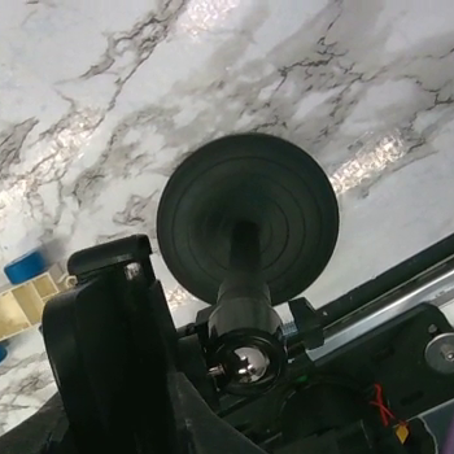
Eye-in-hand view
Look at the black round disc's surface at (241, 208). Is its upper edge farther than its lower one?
no

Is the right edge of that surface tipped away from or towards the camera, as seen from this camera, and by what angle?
2° towards

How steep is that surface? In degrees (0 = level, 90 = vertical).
4°

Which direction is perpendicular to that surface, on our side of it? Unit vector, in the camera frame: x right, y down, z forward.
x=-0.06, y=0.19, z=-0.98

